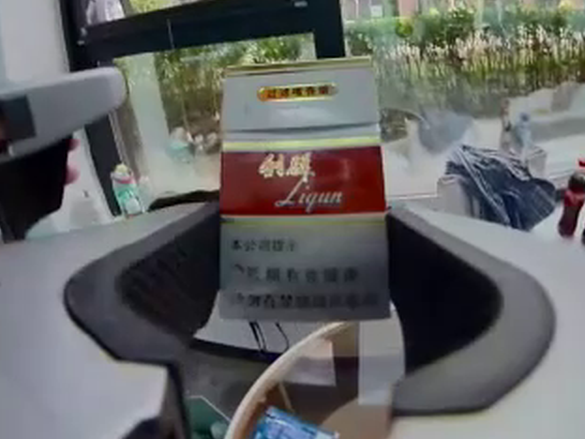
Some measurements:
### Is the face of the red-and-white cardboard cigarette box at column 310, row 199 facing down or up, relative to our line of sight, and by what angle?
down by 5 deg

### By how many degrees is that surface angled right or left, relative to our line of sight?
left by 3 deg

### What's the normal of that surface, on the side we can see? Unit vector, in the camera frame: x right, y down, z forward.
[-0.11, 0.16, -0.98]

